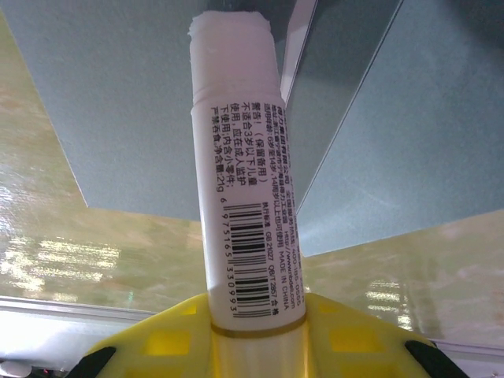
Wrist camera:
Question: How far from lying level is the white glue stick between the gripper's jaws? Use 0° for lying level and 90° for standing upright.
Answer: 52 deg

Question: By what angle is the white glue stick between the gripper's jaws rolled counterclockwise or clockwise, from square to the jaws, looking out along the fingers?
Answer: counterclockwise by 5 deg

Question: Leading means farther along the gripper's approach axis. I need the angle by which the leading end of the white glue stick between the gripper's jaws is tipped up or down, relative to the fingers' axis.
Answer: up by 64 deg

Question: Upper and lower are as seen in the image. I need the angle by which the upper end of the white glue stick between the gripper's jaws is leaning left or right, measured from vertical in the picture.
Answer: left by 6 deg

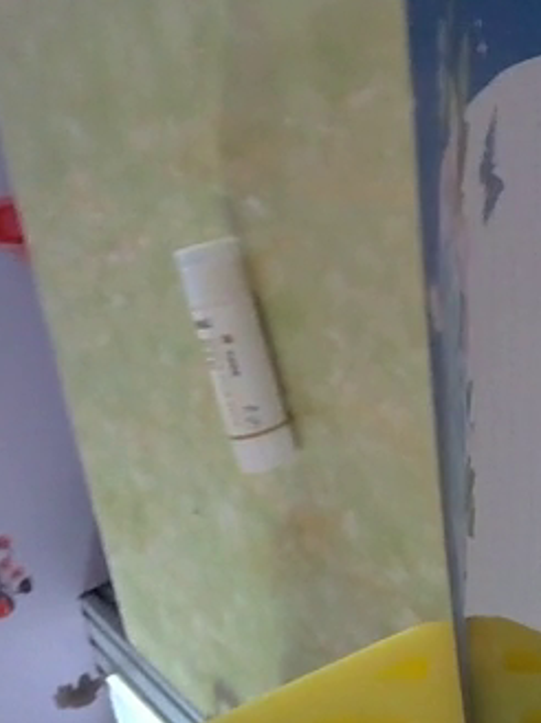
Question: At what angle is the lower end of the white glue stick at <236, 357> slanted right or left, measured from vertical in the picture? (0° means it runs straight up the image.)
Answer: right by 16 deg

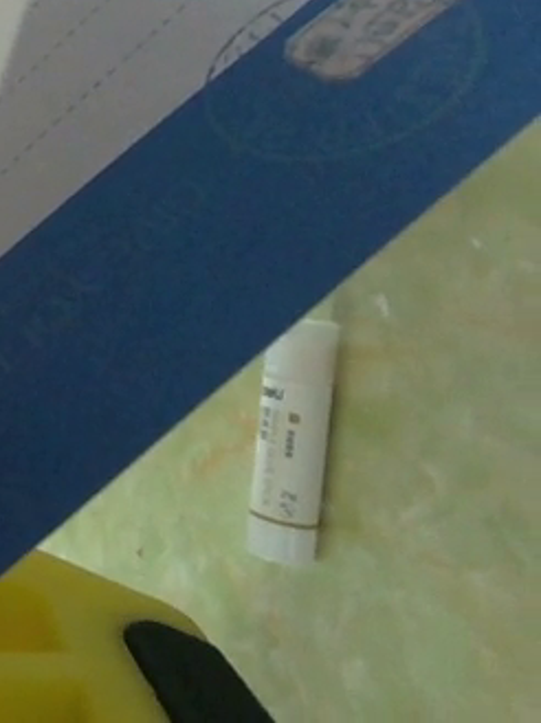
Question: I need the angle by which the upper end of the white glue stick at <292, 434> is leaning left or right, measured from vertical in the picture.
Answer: right by 5 deg

